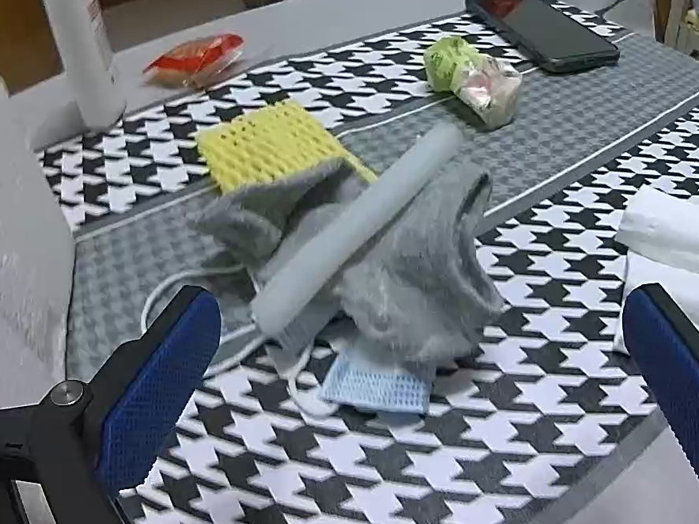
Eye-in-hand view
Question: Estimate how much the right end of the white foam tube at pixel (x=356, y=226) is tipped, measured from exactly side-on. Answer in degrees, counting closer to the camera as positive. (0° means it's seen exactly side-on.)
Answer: -4

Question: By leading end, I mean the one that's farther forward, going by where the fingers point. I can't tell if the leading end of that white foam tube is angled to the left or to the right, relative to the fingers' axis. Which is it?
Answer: To the right.

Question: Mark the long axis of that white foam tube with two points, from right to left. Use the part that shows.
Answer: (x=457, y=127) and (x=255, y=325)

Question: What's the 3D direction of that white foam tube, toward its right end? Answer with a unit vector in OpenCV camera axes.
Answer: [0.71, -0.70, 0.00]

